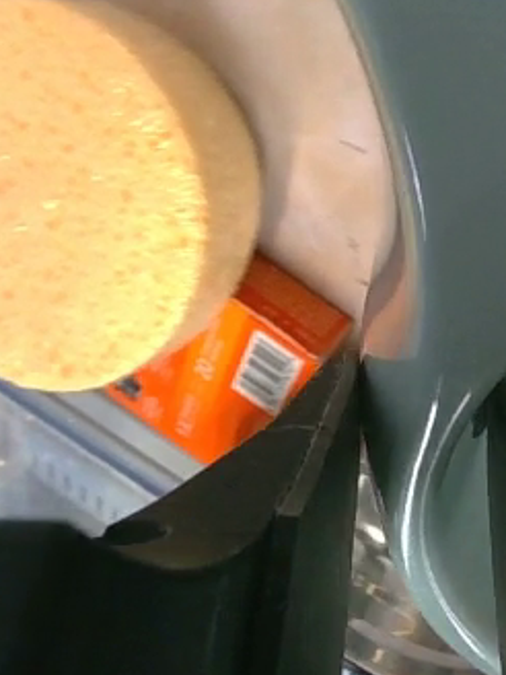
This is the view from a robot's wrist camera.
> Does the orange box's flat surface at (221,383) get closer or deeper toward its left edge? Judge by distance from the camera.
deeper
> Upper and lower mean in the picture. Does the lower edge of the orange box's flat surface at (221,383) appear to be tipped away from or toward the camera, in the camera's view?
away
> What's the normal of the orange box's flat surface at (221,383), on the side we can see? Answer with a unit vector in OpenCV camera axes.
[-0.57, 0.58, -0.59]
